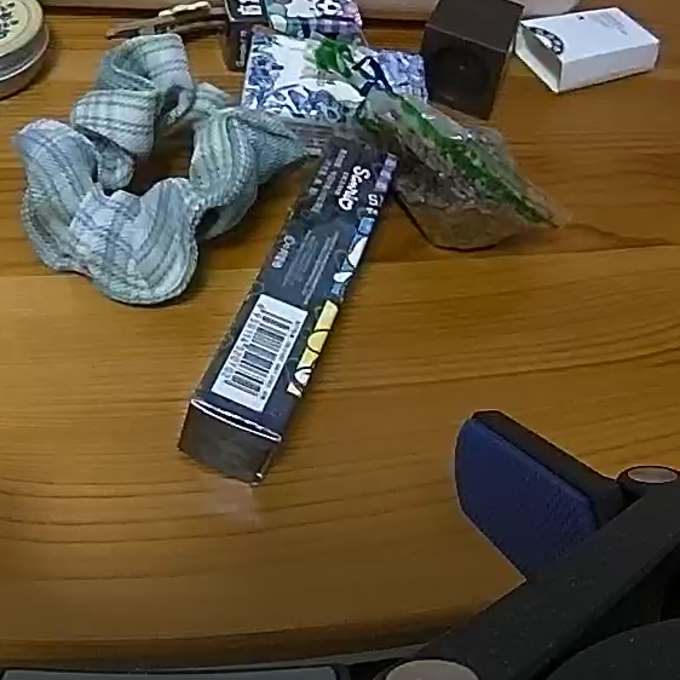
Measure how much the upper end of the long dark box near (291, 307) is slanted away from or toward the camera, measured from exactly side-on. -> 42 degrees away from the camera
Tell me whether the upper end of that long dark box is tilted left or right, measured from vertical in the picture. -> right
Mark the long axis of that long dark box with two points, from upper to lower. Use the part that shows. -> (368, 145) and (210, 467)
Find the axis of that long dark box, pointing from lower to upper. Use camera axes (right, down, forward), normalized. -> [0.30, -0.71, 0.63]
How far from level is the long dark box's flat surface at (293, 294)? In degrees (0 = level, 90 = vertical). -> 4 degrees
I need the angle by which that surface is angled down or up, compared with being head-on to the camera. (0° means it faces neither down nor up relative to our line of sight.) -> 40 degrees up
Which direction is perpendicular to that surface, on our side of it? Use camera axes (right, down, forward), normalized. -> [0.23, -0.59, -0.77]
